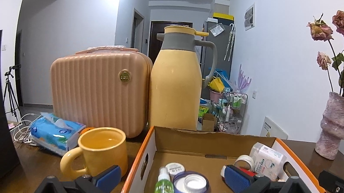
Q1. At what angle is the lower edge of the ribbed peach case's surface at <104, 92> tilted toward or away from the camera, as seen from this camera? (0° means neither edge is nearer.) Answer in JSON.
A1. {"direction": "away", "degrees": 12}

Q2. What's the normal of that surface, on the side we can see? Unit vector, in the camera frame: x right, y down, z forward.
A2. [-0.04, 0.21, -0.98]

